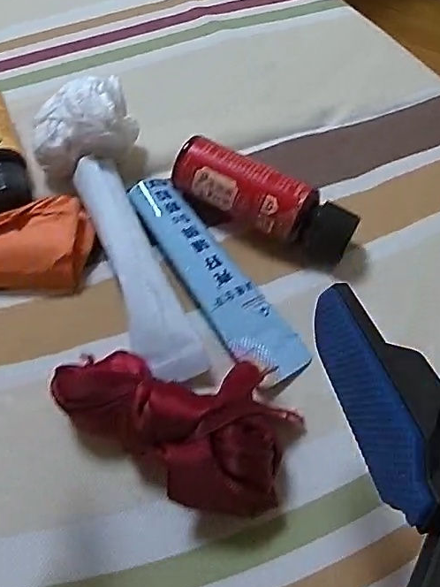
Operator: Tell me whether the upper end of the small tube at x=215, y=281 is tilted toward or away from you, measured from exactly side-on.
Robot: Away from me.
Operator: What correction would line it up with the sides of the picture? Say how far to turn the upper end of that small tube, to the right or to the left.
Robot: Turn it 37 deg to the right.
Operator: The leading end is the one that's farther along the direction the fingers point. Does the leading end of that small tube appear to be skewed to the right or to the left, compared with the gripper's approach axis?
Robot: To the left.
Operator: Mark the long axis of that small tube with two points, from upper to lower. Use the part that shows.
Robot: x=140, y=182 and x=289, y=380
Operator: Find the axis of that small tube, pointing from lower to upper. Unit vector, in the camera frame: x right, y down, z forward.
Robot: x=-0.58, y=-0.77, z=0.27
